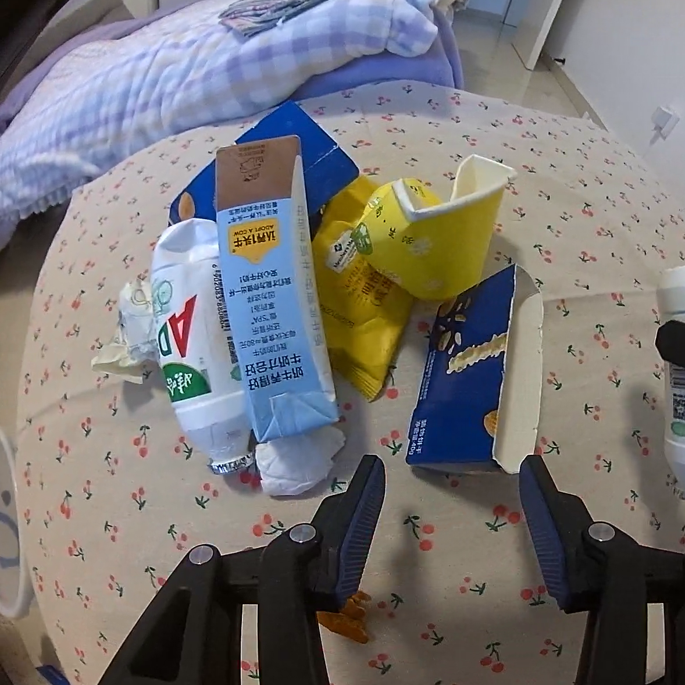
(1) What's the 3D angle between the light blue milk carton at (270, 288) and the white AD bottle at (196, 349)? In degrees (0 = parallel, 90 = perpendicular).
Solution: 6 deg
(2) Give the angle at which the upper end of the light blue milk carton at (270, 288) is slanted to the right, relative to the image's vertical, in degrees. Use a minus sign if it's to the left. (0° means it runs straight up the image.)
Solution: -7
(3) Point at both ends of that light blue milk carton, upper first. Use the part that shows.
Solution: (261, 138) and (300, 437)
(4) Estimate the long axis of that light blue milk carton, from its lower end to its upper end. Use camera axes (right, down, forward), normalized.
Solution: (-0.18, -0.98, -0.09)
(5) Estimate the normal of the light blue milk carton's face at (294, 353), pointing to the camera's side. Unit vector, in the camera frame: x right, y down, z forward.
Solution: (0.25, 0.06, -0.97)
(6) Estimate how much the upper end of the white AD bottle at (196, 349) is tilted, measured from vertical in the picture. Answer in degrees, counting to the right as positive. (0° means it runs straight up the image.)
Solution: -11
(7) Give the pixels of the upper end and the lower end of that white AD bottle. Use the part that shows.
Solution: (182, 219) and (232, 475)
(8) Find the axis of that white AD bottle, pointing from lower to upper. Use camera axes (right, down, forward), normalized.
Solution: (-0.23, -0.97, 0.02)
